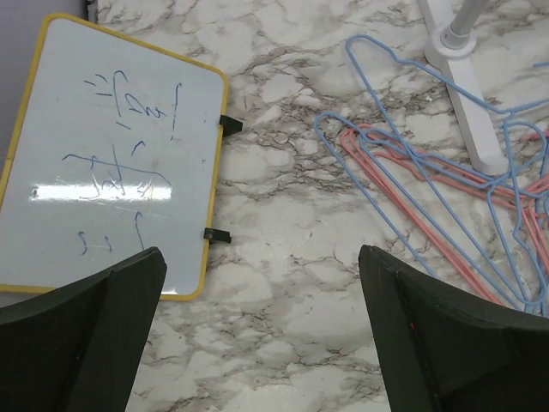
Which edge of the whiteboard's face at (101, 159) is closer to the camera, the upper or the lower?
lower

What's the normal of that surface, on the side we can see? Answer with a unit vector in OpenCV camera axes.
(0.46, -0.16, -0.87)

